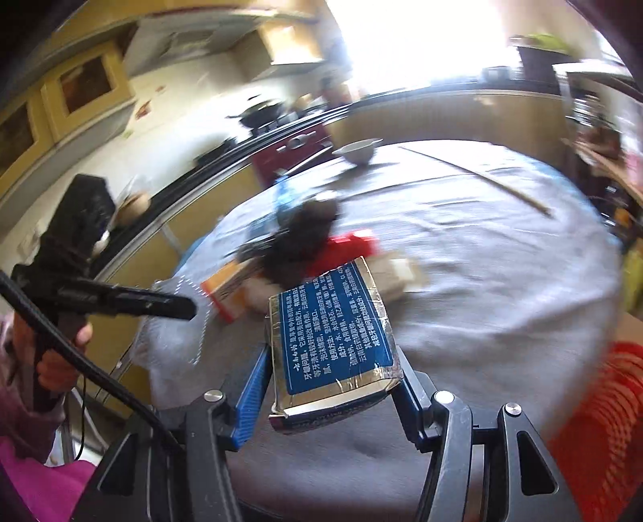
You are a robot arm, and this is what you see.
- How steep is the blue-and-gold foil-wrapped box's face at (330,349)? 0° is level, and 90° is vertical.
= 7°
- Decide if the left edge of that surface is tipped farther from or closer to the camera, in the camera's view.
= farther
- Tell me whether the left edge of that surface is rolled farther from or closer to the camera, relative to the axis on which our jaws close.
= farther
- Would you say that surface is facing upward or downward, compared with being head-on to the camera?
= up
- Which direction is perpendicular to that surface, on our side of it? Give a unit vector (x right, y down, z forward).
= [-0.29, -0.73, -0.62]
